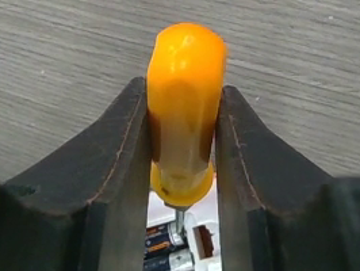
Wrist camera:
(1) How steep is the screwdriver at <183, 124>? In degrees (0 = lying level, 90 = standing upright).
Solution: 58 degrees
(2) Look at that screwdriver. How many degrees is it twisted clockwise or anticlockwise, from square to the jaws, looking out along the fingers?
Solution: 2 degrees clockwise
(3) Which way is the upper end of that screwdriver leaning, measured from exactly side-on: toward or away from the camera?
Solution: Toward the camera
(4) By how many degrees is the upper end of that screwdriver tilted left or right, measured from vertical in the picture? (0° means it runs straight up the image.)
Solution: 3 degrees right
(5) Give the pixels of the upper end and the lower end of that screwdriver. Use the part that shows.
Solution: <188, 23> and <176, 232>
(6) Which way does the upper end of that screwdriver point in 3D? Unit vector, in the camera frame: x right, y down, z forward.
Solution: [0.03, -0.55, -0.84]
